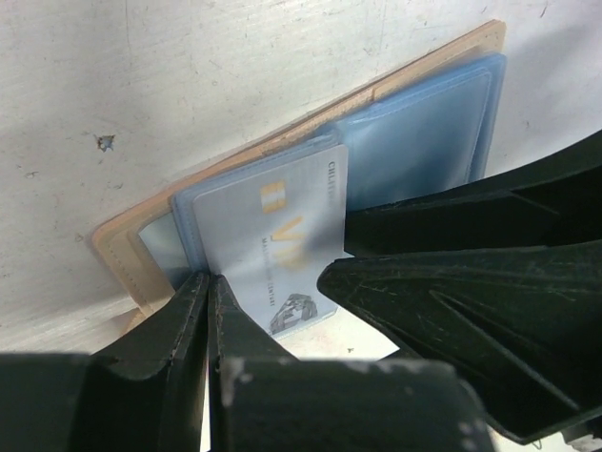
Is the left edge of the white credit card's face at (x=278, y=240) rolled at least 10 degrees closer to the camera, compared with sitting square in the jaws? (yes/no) yes
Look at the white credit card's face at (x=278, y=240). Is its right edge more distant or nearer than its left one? more distant
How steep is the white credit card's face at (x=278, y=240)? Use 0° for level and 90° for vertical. 5 degrees
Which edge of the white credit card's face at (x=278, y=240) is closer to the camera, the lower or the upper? the upper edge
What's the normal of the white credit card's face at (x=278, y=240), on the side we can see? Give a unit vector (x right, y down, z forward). [0.50, 0.55, -0.67]
